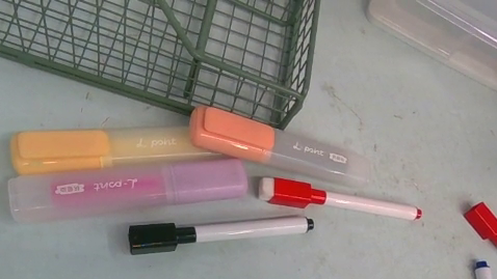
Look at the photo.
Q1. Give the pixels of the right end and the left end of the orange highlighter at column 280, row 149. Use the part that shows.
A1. column 369, row 175 and column 189, row 122

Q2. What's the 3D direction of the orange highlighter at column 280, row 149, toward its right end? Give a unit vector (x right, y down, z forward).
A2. (0.90, 0.25, 0.37)

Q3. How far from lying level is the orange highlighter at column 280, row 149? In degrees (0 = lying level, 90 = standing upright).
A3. 12 deg

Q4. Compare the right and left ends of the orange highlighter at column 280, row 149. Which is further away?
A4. The right end

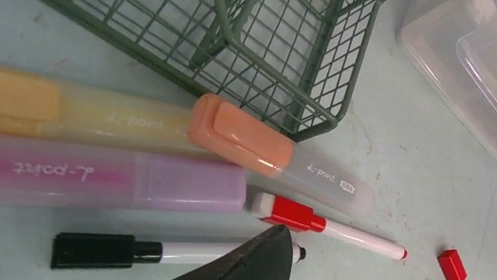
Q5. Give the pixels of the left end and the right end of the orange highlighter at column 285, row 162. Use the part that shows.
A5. column 189, row 112 and column 370, row 207

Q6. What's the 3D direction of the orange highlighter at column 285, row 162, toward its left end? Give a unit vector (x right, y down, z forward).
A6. (-0.75, -0.41, -0.52)

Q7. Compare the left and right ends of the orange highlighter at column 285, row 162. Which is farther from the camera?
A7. The right end

